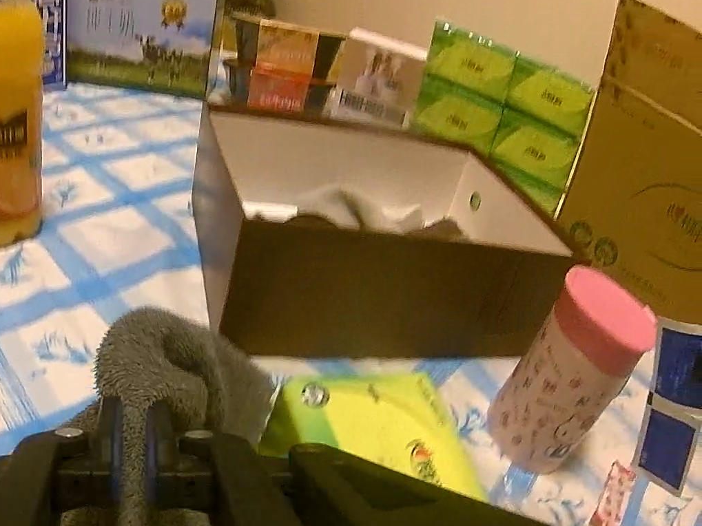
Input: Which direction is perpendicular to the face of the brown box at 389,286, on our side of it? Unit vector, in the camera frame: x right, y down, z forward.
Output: [0.30, 0.58, -0.75]
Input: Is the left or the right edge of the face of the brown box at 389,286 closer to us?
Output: The left edge.
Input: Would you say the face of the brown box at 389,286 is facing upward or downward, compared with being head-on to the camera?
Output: Downward.
